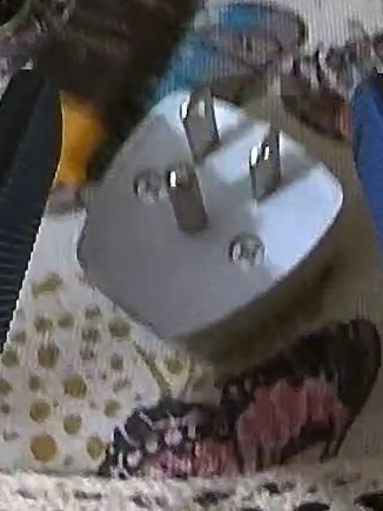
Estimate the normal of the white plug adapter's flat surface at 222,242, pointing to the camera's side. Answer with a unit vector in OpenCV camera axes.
x=-0.15, y=-0.21, z=-0.97
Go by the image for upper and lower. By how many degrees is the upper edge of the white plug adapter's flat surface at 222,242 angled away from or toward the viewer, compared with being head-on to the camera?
13° away
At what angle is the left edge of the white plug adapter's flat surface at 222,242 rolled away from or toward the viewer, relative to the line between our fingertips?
8° away
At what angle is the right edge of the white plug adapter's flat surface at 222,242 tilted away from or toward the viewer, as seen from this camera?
6° toward
